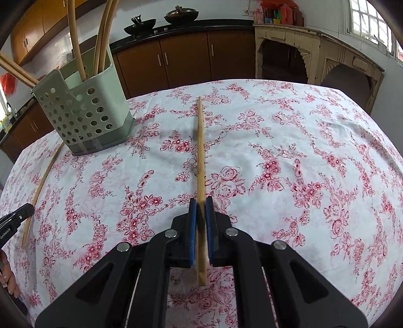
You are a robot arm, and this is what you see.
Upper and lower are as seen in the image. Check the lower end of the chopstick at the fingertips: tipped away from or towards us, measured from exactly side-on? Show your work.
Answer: Ends: lower (202, 285); upper (200, 96)
Axis, upper to lower (right, down, forward): [0.01, 0.75, -0.66]
Result: towards us
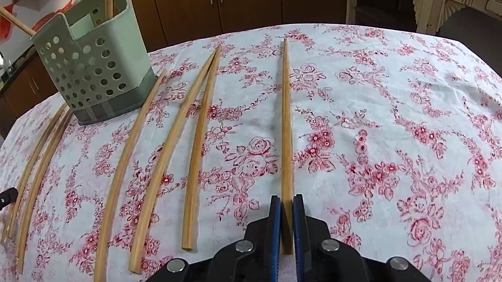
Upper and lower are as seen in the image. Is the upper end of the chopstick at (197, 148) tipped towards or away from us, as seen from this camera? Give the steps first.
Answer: Ends: upper (219, 47); lower (188, 250)
Axis, lower to upper (right, down, forward): [-0.03, -0.75, 0.66]
Result: away from us
